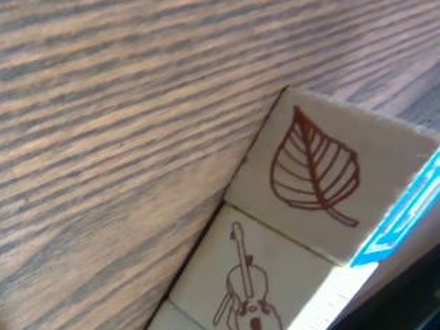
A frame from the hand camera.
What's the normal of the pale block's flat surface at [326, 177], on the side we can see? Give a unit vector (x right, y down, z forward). x=-0.48, y=-0.09, z=-0.87
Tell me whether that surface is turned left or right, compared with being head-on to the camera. Left
